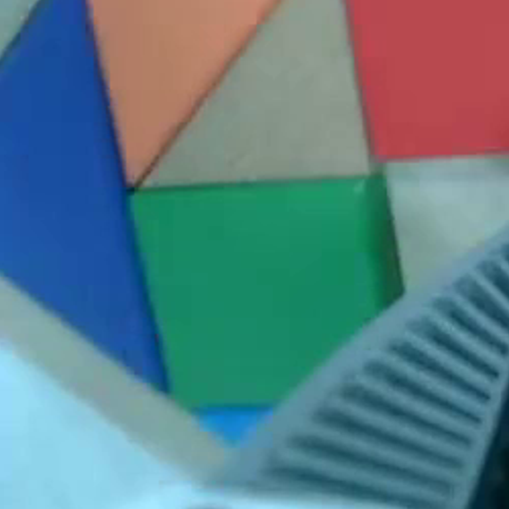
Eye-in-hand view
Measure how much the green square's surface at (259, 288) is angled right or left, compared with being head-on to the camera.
31° left
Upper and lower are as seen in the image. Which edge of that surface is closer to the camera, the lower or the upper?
upper
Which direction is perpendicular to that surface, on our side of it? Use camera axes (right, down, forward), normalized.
[-0.46, 0.42, -0.78]
